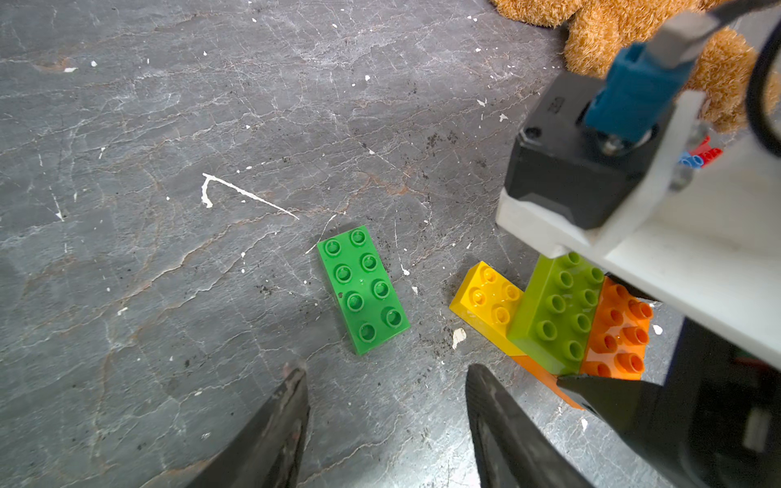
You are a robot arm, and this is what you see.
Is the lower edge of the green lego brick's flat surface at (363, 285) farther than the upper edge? nope
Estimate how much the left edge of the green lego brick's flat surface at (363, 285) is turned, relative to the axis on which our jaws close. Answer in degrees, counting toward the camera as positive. 10
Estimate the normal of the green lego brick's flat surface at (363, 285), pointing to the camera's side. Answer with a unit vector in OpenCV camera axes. [0.17, -0.36, -0.92]
